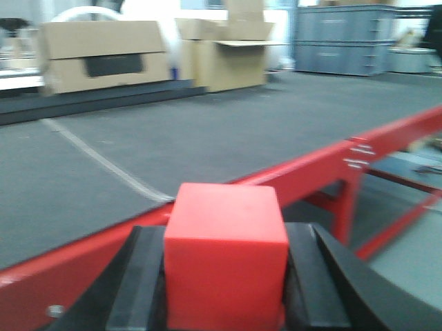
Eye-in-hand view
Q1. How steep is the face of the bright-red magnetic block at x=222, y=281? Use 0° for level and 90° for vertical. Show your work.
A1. Normal (right, down, forward): (0.02, 0.39, -0.92)
Up: (-0.01, -0.92, -0.39)
Result: 90 degrees

